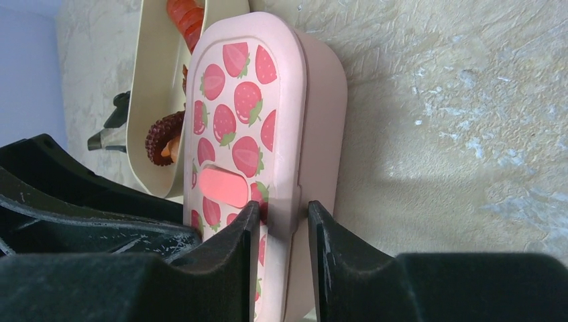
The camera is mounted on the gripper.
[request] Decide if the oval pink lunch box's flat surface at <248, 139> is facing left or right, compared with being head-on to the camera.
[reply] left
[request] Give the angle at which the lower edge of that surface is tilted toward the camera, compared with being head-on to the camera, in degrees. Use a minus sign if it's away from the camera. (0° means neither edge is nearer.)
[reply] -1
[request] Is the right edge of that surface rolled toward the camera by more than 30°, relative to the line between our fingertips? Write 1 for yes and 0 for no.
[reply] 1
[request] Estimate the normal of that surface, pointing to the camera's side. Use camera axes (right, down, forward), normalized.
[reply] x=-0.68, y=0.06, z=-0.73
